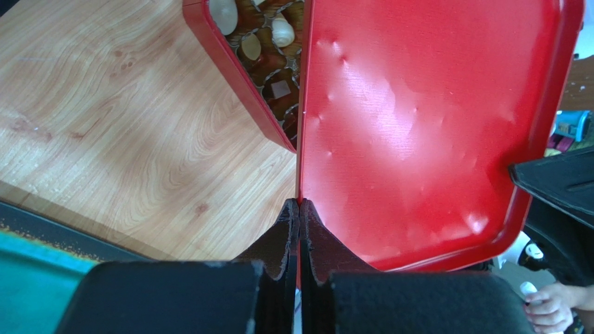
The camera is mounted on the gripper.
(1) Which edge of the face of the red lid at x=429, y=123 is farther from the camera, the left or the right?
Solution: Right.
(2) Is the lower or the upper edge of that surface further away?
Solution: Lower.
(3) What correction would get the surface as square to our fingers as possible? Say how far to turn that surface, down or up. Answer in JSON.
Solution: {"turn": "down", "degrees": 34}
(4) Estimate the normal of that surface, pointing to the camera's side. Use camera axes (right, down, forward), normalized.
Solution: x=0.35, y=0.26, z=-0.90
